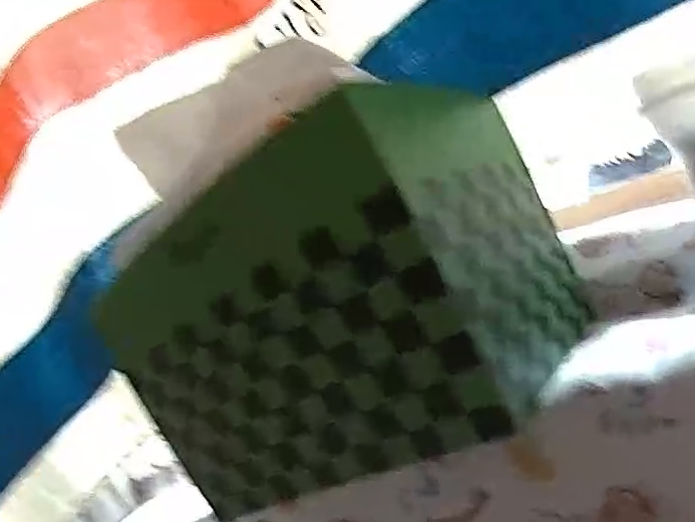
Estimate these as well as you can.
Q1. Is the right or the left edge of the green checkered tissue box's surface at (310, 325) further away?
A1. Left

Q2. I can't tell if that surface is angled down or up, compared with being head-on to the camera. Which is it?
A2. Down

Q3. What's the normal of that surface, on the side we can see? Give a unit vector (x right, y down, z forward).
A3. (-0.51, 0.24, -0.83)

